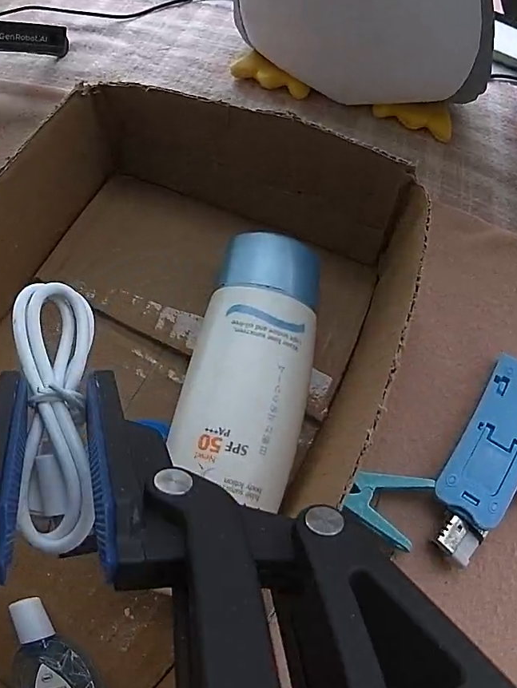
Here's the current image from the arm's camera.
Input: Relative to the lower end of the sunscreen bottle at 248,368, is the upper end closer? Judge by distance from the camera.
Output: No
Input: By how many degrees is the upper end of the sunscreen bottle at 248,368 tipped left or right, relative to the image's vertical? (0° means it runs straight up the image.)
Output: Right by 10°
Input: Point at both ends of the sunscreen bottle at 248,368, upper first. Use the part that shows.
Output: 267,231 and 218,503
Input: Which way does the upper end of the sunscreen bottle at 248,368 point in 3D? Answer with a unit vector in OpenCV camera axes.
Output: [0.13, -0.89, 0.43]
